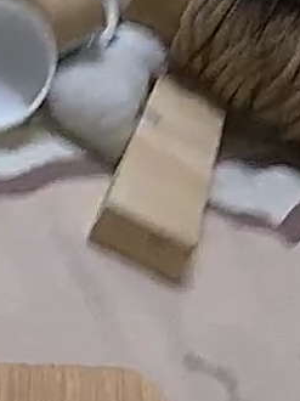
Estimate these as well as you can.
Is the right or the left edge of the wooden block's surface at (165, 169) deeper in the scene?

the right edge

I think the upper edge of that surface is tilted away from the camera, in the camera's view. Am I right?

yep

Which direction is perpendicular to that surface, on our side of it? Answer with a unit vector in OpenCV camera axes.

[0.42, -0.71, -0.57]

